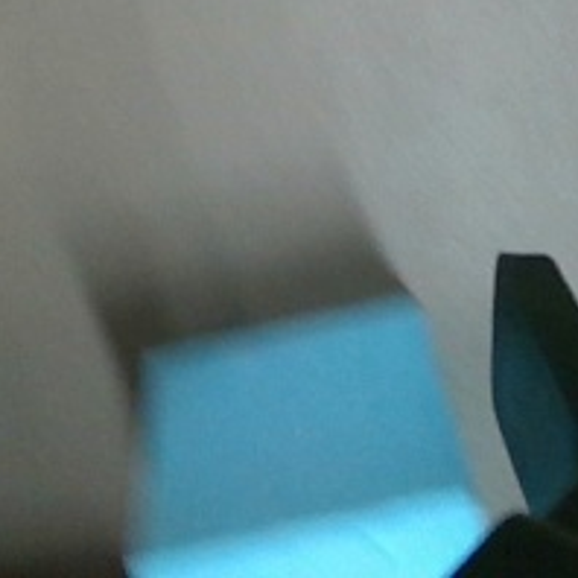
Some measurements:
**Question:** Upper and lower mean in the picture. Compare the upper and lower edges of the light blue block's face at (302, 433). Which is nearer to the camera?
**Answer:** Lower.

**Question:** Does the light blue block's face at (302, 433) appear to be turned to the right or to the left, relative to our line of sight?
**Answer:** Left.

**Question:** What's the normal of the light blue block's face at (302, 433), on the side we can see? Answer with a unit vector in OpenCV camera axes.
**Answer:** [-0.20, -0.84, -0.50]

